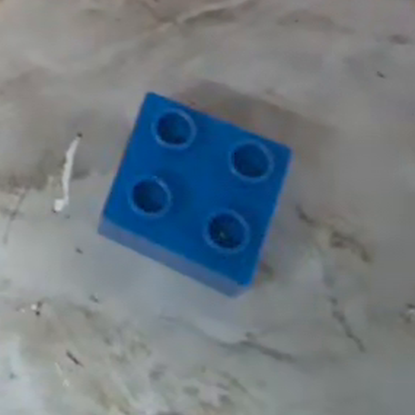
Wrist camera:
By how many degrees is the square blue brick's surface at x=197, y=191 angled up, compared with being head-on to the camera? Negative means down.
12
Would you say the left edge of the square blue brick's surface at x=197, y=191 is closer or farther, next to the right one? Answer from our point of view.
Closer
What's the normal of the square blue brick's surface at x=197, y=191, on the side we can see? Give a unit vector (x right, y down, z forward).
x=0.20, y=-0.19, z=-0.96
